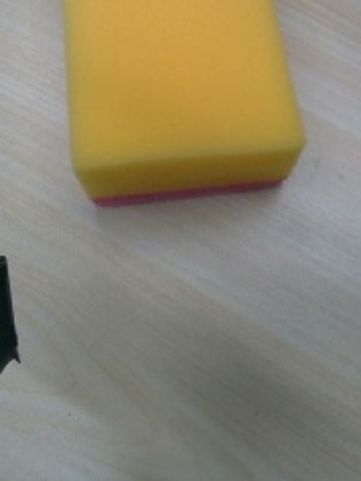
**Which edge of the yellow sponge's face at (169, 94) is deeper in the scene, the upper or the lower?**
The upper edge

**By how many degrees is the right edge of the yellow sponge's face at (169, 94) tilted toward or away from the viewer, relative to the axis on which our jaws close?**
1 deg away from the viewer

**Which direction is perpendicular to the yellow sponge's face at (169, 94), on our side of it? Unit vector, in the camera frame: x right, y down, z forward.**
x=0.01, y=-0.24, z=-0.97

